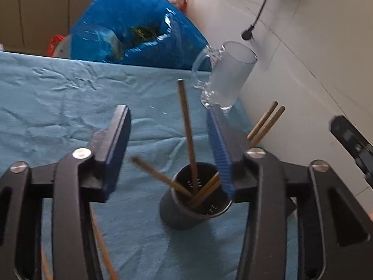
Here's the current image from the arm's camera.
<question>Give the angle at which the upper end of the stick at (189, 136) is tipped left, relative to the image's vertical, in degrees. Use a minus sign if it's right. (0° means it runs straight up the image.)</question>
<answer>8</answer>
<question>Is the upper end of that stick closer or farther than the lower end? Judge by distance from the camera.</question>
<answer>closer</answer>
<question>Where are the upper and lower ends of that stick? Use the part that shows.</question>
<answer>(180, 78) and (197, 193)</answer>
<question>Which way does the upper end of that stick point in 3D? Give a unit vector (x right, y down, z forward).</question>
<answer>x=-0.13, y=-0.85, z=-0.51</answer>
